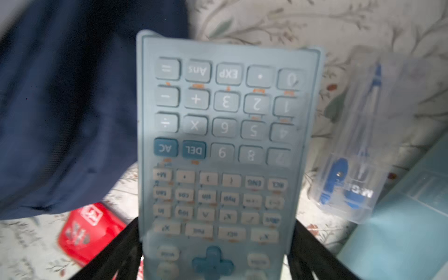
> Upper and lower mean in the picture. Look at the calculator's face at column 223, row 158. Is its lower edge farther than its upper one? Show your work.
Normal (right, down, forward): x=0.03, y=0.19, z=-0.98
Result: Yes
